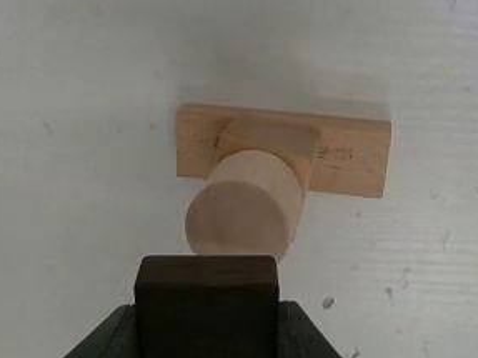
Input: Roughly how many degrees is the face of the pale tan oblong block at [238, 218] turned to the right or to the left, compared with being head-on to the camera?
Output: 11° left
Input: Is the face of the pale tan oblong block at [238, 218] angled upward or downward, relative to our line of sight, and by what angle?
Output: 22° down
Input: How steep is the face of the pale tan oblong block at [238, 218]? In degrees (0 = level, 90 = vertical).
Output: 1°
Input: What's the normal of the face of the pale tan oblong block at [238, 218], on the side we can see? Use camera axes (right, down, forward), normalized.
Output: [-0.18, 0.32, -0.93]
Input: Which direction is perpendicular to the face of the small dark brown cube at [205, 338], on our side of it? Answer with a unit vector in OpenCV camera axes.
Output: [0.05, 0.28, -0.96]
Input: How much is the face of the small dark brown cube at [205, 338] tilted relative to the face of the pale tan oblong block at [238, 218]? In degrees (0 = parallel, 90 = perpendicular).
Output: 13°
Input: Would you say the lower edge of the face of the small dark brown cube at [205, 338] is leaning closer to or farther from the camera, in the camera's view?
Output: Farther
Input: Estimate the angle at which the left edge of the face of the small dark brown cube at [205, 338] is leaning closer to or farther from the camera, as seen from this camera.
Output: 0°
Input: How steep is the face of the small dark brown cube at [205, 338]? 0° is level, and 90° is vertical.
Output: 14°
